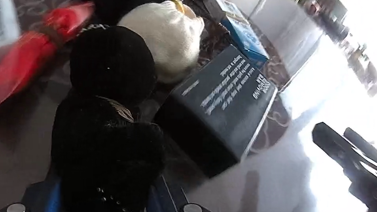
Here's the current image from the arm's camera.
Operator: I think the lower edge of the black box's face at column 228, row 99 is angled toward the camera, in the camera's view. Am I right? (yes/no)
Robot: Yes
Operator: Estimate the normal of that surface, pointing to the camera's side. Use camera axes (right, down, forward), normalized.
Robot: (0.47, -0.55, -0.69)
